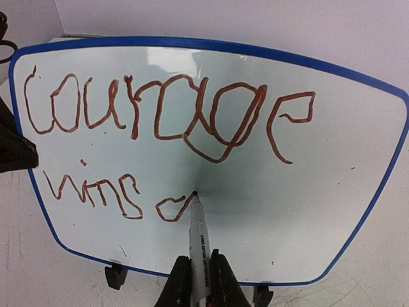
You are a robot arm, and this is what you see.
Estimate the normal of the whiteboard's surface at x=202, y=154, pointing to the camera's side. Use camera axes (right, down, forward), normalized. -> [-0.07, 0.45, -0.89]
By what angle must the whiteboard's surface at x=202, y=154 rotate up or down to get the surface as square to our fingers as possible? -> Turn it 1 deg up
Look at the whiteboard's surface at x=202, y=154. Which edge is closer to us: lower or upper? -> The upper edge
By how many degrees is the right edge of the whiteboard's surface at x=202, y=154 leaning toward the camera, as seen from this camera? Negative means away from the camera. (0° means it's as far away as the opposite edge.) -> 5
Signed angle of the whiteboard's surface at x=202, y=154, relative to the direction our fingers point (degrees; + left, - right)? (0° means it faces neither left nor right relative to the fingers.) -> 5
